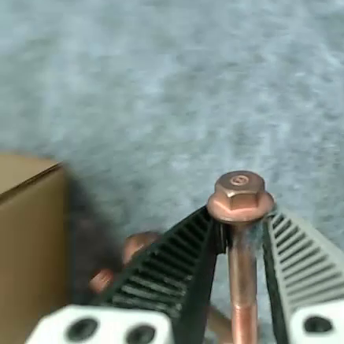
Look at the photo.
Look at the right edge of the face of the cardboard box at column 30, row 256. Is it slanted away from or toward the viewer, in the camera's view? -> away
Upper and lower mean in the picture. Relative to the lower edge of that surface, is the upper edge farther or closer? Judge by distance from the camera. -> closer
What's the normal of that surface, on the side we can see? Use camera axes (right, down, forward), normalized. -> x=0.96, y=0.18, z=-0.22
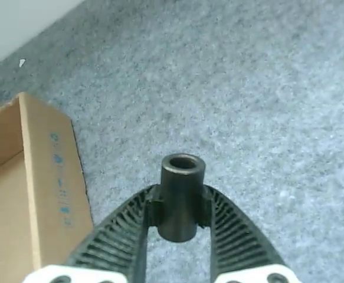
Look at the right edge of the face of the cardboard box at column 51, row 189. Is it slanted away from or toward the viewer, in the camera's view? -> away
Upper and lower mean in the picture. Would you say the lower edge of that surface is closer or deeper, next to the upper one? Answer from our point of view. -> closer
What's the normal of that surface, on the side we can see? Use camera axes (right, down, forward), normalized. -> x=0.83, y=-0.49, z=-0.26
